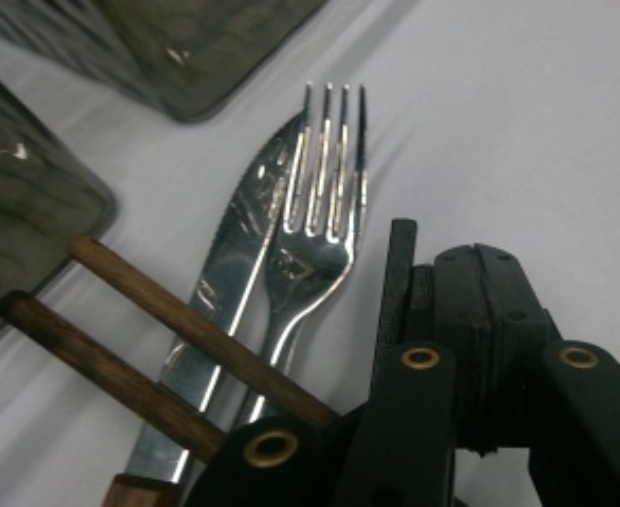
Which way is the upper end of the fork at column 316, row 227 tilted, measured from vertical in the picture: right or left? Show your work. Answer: Ends: upper column 357, row 85; lower column 276, row 370
Result: right
